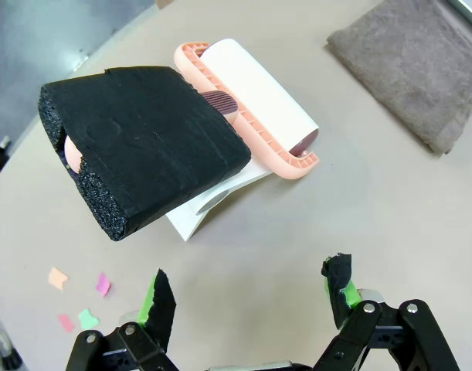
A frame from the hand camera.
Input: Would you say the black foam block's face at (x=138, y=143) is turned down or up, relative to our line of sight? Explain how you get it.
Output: Normal (right, down, forward): [0.50, -0.52, -0.69]
Result: up
